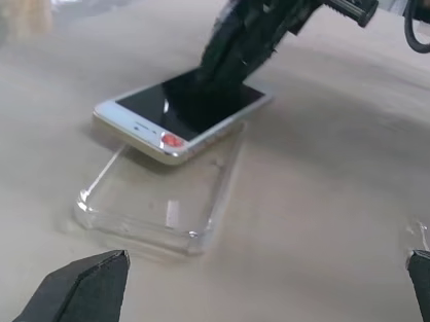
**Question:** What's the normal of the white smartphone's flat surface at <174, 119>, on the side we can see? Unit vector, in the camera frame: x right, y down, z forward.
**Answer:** (0.22, -0.81, -0.54)

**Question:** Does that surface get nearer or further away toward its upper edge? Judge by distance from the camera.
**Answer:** further away

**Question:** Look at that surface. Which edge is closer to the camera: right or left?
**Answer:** the left edge

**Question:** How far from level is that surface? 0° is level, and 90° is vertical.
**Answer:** 2 deg

